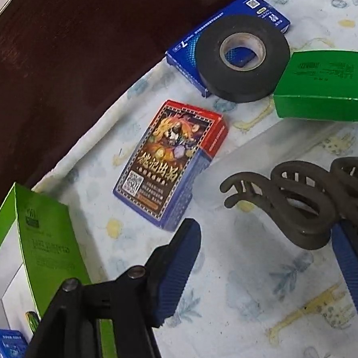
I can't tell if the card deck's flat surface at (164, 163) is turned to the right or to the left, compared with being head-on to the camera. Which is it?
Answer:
To the left.
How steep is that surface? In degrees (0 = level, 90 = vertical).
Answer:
0 degrees.
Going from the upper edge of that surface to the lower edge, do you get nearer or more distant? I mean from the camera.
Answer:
Nearer.
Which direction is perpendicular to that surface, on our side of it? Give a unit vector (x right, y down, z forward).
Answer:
(-0.47, -0.33, -0.82)
